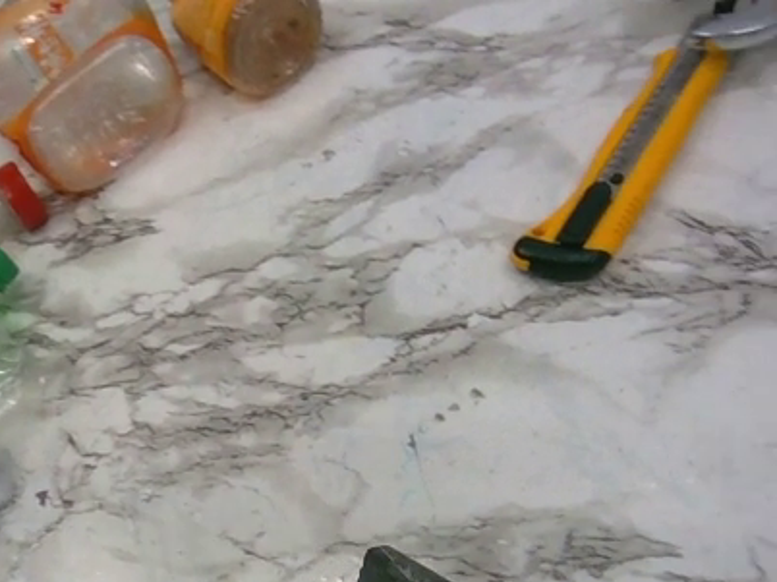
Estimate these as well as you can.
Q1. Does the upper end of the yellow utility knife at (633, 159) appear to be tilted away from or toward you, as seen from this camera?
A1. Away

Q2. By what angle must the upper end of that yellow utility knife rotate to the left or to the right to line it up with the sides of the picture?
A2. Turn it left by 33°

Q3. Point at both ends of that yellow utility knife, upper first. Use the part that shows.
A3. (735, 4) and (552, 284)

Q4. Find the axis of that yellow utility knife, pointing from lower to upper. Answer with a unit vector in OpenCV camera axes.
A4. [0.50, -0.77, 0.41]

